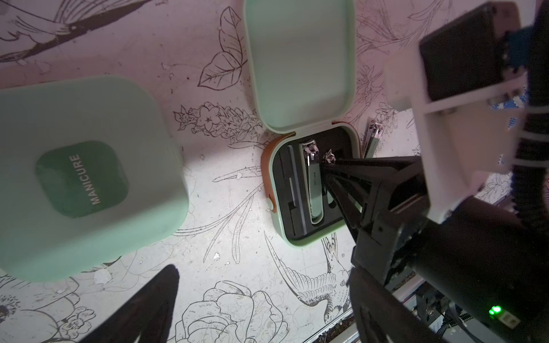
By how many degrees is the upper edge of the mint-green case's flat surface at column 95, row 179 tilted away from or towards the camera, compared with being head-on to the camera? towards the camera by 11 degrees
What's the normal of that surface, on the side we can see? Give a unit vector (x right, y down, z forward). x=0.41, y=0.16, z=-0.90
